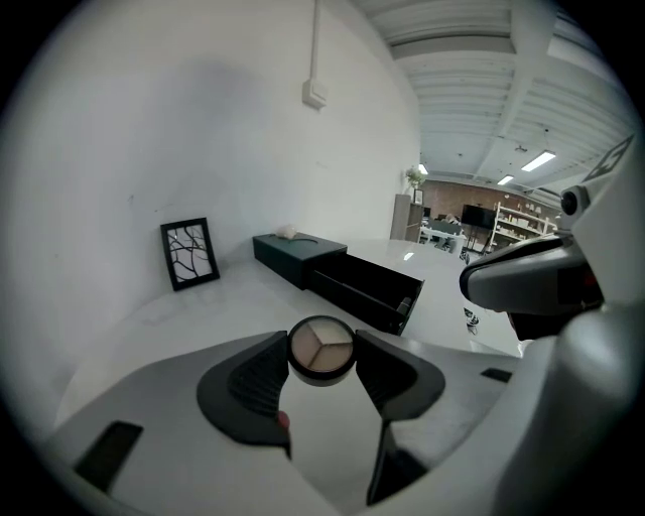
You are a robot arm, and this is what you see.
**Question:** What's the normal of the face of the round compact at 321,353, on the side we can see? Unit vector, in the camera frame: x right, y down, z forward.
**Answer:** x=-0.11, y=-0.75, z=-0.65

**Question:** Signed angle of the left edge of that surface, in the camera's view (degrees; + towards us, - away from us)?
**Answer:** -7

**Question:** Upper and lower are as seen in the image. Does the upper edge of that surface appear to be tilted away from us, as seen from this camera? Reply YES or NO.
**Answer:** YES

